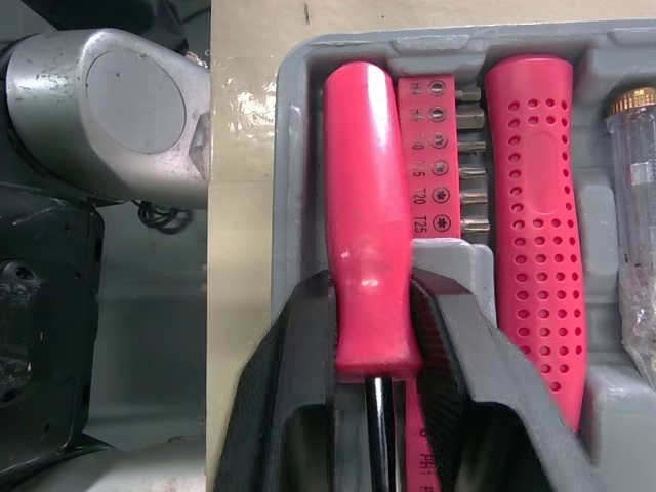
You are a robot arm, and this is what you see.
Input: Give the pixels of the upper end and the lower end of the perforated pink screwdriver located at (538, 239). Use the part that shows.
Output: (515, 56) and (560, 429)
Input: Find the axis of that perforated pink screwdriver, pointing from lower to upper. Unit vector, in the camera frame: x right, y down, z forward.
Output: [-0.06, -0.99, 0.11]
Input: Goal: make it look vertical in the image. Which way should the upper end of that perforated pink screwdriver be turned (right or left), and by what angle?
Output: Turn it 7° right.
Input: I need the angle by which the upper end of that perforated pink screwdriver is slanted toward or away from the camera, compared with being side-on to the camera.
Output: 5° away.
